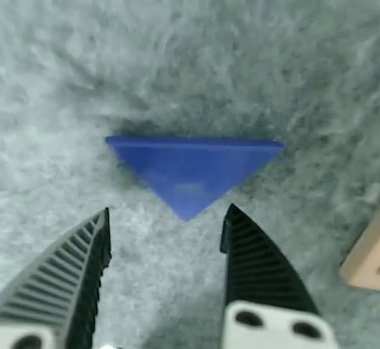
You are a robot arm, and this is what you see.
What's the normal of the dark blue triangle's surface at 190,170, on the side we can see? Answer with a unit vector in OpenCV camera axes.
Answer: x=0.12, y=0.48, z=-0.87
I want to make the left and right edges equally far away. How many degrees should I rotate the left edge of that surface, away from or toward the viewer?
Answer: turn it away from the viewer by 8°
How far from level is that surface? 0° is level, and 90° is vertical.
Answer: 4°
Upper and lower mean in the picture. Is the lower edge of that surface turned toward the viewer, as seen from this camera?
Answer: no
